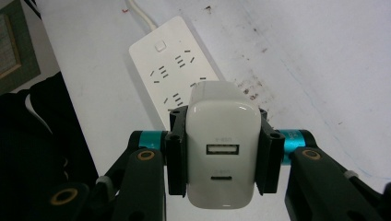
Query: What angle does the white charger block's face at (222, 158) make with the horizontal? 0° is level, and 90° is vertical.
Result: 27 deg
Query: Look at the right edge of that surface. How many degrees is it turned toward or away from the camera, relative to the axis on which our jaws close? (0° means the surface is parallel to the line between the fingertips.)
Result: toward by 1 deg
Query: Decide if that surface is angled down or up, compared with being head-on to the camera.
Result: down
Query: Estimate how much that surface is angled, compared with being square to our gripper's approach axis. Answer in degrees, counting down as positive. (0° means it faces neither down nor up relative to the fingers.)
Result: -2
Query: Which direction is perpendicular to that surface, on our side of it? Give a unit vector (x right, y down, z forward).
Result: x=-0.02, y=0.27, z=-0.96
